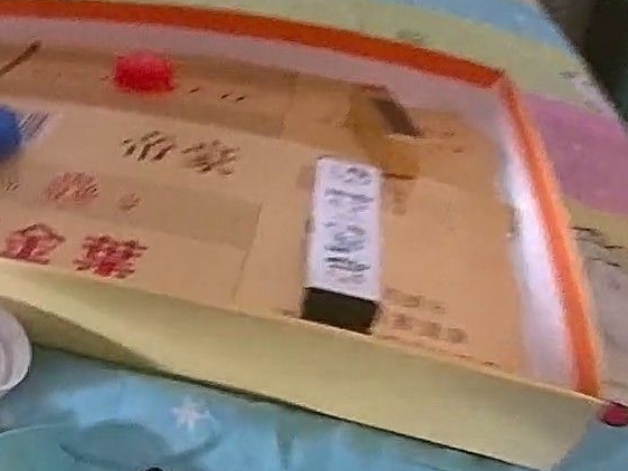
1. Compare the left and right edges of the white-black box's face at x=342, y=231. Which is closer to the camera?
left
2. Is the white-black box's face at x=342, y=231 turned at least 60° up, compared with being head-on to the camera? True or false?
false
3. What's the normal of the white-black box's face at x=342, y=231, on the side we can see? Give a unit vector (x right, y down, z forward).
[0.15, -0.77, -0.62]
